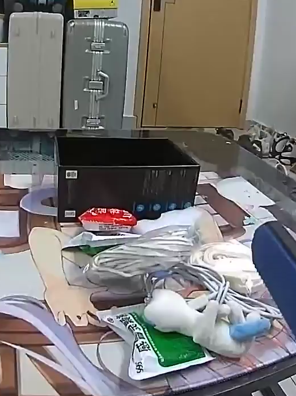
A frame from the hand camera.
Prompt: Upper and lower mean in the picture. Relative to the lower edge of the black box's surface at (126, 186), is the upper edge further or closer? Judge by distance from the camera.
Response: Closer

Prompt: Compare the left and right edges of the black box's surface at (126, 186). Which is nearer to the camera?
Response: Left

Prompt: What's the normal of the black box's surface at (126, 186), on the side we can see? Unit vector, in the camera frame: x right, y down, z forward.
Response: [0.29, 0.44, -0.85]

